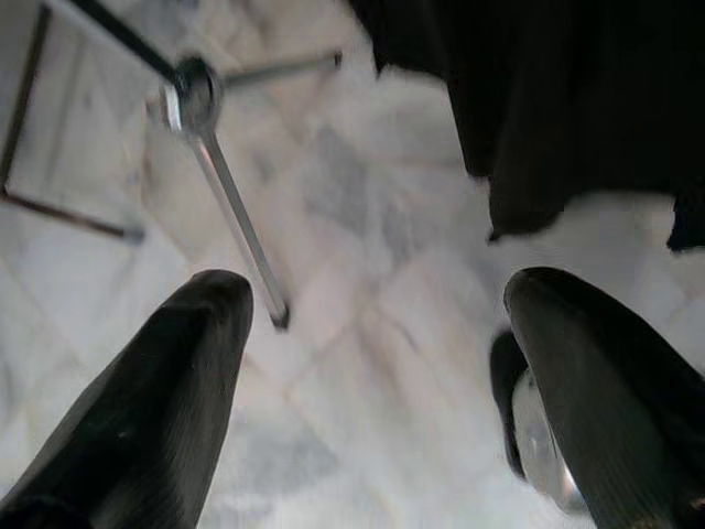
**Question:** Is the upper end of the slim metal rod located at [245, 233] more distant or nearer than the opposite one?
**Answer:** Nearer

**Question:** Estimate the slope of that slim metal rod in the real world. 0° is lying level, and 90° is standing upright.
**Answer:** 59 degrees

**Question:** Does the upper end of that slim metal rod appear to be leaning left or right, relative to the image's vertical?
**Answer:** Left

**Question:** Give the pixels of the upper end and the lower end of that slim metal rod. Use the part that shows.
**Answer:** [201, 134] and [287, 326]

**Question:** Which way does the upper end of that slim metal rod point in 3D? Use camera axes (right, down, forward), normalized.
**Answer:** [-0.12, -0.62, -0.77]

